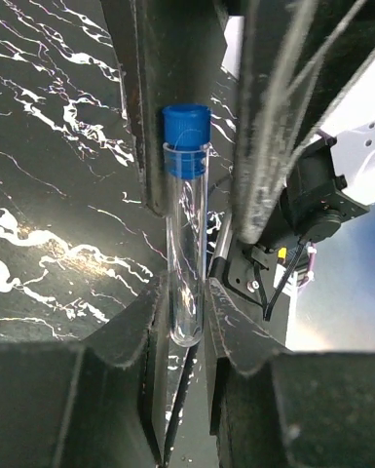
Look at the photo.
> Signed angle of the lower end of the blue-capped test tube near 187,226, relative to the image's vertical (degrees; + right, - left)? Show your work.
Ends: lower 187,346; upper 187,104
Result: 0
